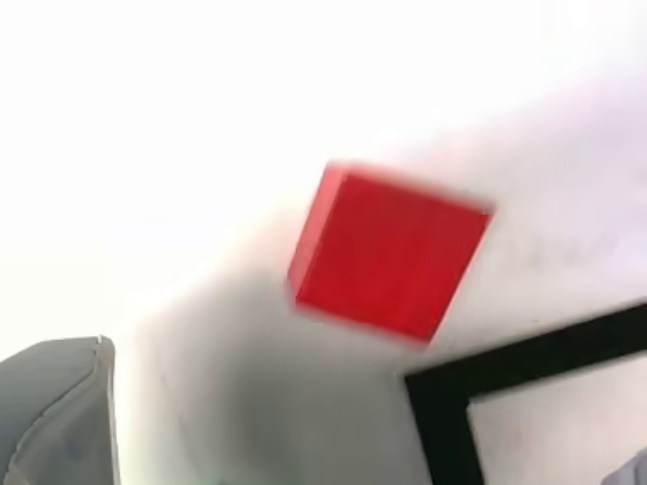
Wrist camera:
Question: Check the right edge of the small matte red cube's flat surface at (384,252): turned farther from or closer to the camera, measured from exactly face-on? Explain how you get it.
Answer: Normal (right, down, forward): x=0.14, y=0.12, z=-0.98
Result: farther

